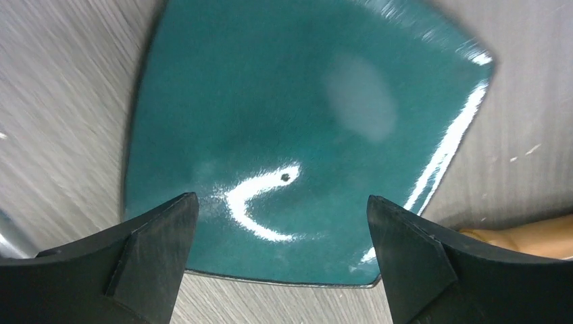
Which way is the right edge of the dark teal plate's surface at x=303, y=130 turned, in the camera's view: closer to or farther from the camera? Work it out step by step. Normal (right, down, forward): (0.23, 0.41, -0.88)
Result: farther
